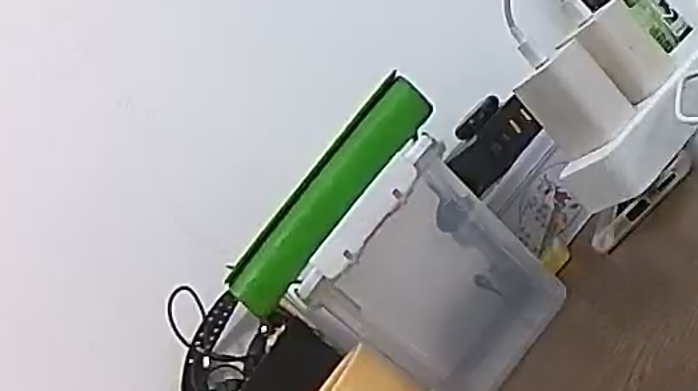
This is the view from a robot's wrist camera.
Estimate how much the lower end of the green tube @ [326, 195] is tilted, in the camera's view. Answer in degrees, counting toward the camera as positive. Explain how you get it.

Ends: lower [240, 304]; upper [417, 90]
Axis, upper to lower (right, down, forward): (-0.67, 0.74, -0.01)
Result: 0

